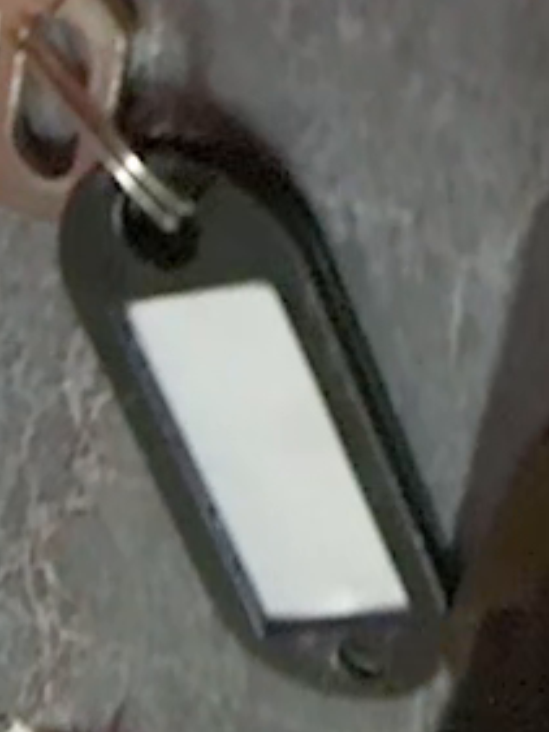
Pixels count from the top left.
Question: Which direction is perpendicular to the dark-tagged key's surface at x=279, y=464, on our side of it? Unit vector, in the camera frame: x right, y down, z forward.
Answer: (-0.45, 0.63, -0.63)

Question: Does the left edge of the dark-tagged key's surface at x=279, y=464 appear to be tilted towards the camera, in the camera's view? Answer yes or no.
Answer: No

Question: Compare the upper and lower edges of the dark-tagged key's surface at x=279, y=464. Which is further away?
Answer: The lower edge

